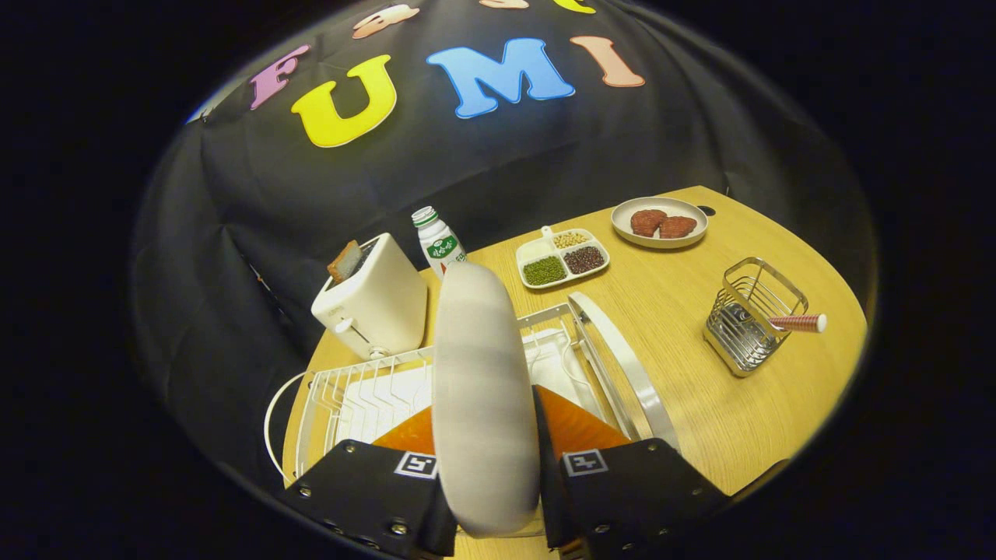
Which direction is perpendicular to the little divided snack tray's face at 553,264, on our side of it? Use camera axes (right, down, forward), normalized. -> [-0.36, -0.73, -0.58]
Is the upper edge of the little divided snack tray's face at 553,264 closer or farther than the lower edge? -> Farther
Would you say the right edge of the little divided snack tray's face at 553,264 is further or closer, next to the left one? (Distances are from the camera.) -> Closer
